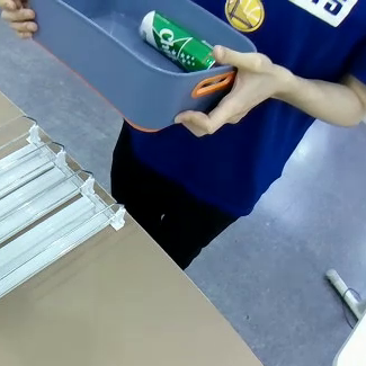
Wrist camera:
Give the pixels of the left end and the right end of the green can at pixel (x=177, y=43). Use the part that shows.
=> (x=142, y=21) and (x=211, y=67)
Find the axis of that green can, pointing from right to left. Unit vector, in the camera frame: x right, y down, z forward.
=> [-0.67, -0.67, 0.33]
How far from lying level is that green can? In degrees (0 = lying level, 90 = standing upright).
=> 3 degrees.
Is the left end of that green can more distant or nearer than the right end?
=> More distant.
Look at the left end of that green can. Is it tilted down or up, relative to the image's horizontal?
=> Up.
